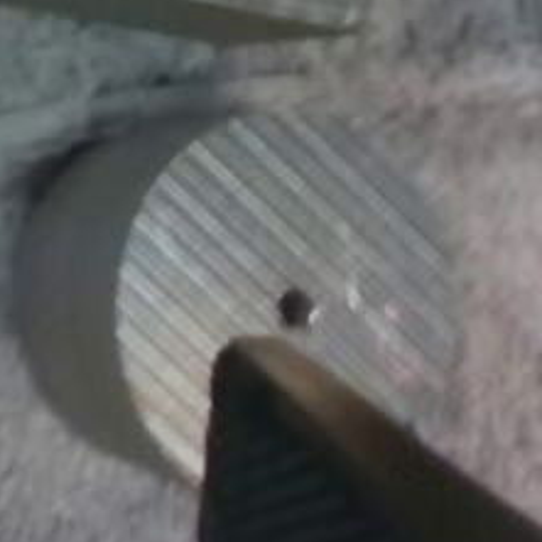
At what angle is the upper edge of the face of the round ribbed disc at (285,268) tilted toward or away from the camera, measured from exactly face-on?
2° toward
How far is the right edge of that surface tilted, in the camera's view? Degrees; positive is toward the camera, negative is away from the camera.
-35
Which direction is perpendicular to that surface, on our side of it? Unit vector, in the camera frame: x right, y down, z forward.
x=0.57, y=0.02, z=-0.82
